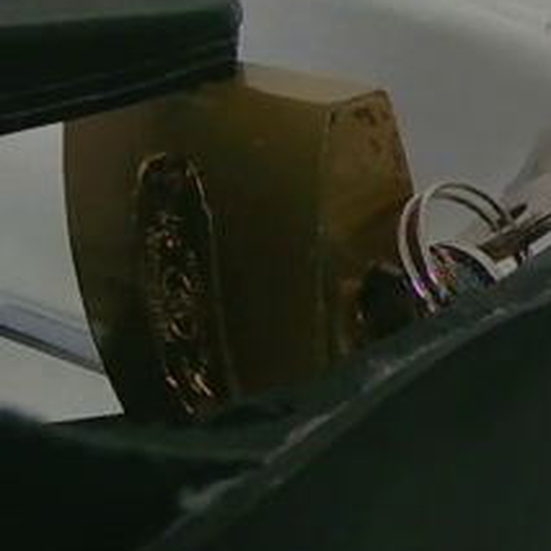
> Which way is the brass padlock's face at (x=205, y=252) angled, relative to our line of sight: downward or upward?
Downward
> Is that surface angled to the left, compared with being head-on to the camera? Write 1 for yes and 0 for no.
1
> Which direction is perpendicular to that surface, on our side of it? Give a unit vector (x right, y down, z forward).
(-0.71, 0.30, -0.64)
